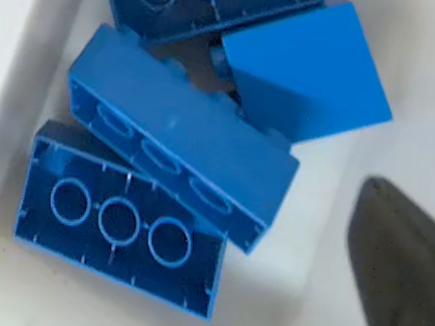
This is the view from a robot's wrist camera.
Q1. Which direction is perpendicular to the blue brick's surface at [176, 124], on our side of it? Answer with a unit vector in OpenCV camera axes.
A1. (0.18, -0.28, -0.94)

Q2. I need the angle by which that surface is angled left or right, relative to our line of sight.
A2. 8° right

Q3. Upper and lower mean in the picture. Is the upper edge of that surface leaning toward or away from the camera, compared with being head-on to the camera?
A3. Away from the camera

